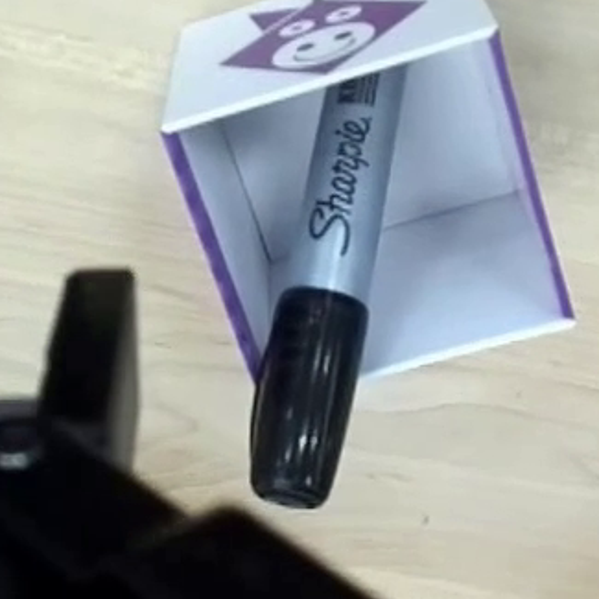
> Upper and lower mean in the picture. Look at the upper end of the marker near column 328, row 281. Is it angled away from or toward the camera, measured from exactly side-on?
away from the camera
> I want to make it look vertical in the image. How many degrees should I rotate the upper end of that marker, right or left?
turn it left by 10°
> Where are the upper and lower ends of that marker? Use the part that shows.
column 366, row 60 and column 288, row 506
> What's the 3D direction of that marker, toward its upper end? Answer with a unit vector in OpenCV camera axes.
[0.17, -0.92, 0.35]
